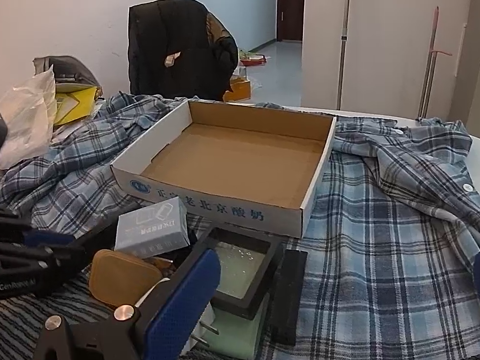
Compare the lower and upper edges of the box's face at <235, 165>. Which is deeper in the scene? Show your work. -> Normal (right, down, forward): x=-0.12, y=-0.77, z=-0.63
Result: Upper
